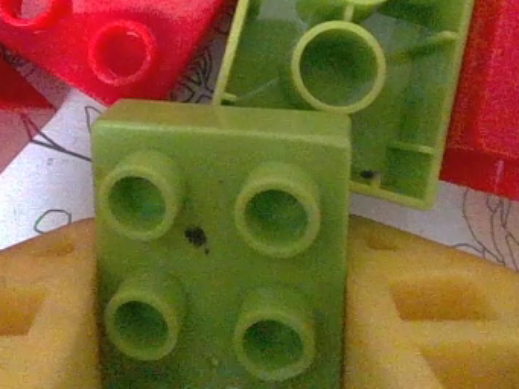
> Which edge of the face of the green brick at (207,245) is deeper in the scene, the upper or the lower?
lower
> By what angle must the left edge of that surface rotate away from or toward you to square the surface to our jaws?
turn it toward me by 7 deg
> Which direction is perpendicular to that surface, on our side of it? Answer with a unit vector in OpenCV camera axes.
[-0.04, 0.42, -0.91]
